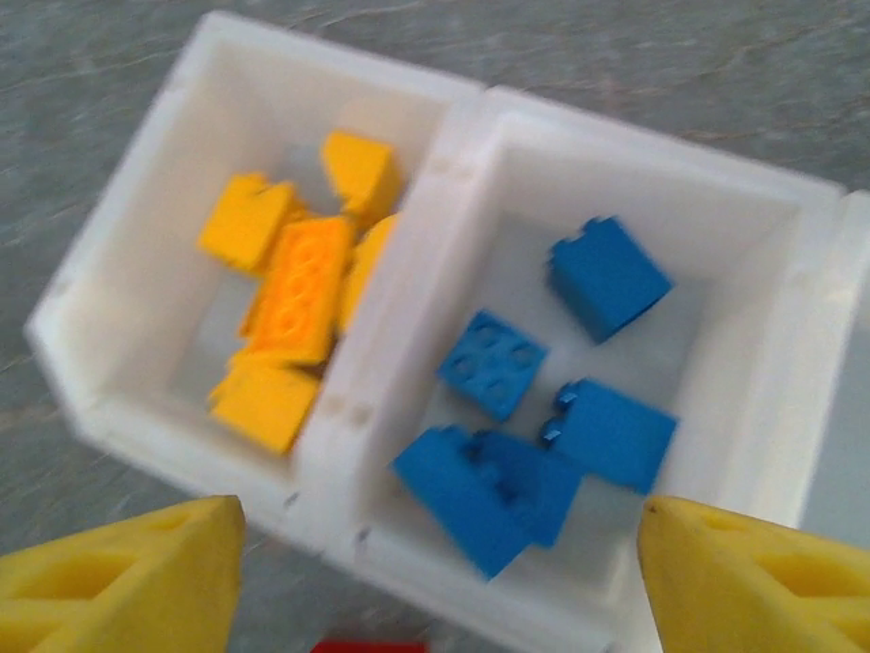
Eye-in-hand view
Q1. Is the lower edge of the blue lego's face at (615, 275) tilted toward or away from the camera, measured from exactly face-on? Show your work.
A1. Normal (right, down, forward): [-0.13, -0.21, -0.97]
Result: toward the camera

